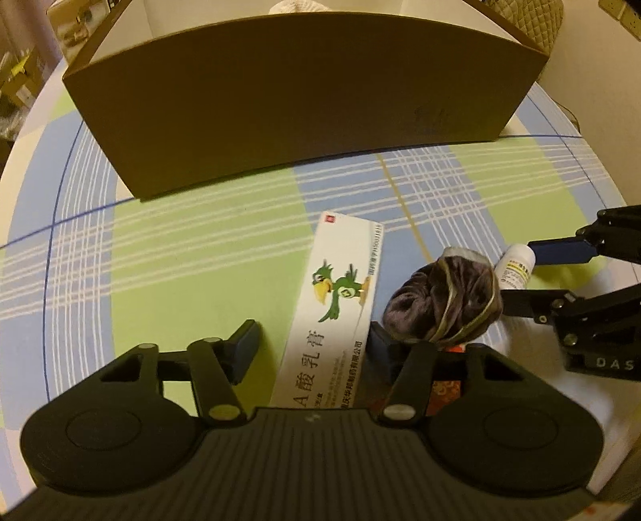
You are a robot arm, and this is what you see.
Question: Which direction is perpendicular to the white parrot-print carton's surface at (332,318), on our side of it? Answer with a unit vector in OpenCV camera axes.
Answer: (0.07, -0.31, -0.95)

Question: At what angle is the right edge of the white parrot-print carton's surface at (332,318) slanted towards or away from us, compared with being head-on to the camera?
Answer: 7 deg away from us

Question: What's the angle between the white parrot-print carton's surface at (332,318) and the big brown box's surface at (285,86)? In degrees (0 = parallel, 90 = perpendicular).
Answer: 87 deg

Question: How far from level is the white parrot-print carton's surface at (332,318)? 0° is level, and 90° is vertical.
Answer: 4 deg

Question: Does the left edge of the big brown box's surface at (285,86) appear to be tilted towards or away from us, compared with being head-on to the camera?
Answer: Towards us

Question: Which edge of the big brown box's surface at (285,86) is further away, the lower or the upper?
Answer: The lower edge

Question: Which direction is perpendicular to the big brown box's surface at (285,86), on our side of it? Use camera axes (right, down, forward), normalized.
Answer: (0.28, 0.90, -0.34)

